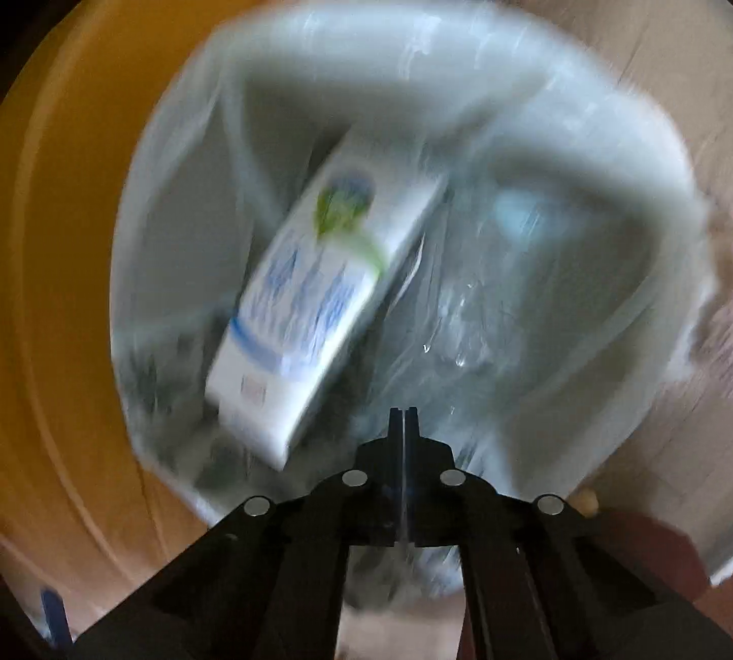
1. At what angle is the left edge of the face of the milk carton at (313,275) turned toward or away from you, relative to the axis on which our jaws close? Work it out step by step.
Normal (right, down, forward): (-0.21, 0.08, -0.98)
Line between the fingertips: (0.99, 0.00, -0.11)
Result: 5 degrees away
